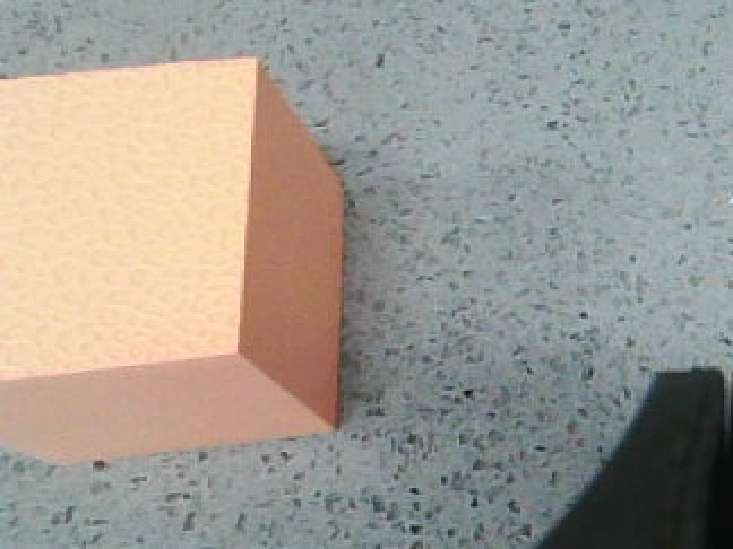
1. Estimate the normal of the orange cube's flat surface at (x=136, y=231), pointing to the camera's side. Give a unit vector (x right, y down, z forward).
[-0.23, -0.36, -0.90]
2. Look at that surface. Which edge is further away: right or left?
Left
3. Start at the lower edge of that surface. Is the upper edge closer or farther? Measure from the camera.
Farther
